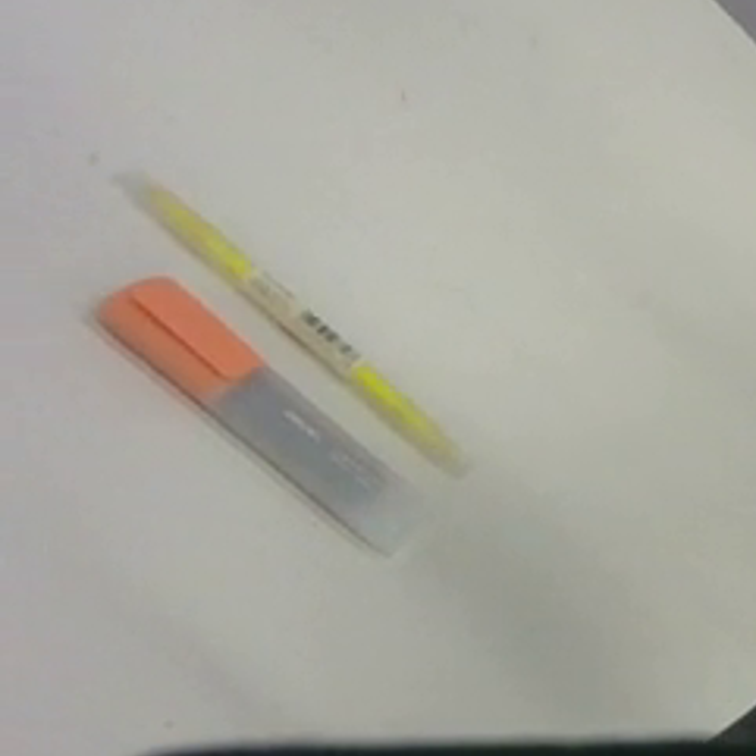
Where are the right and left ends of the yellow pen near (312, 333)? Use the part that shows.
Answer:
(464, 467) and (141, 182)
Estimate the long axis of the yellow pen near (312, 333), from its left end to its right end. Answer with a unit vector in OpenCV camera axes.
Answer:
[0.70, 0.69, -0.18]
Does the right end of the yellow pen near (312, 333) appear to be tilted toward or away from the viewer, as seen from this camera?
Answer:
Toward.
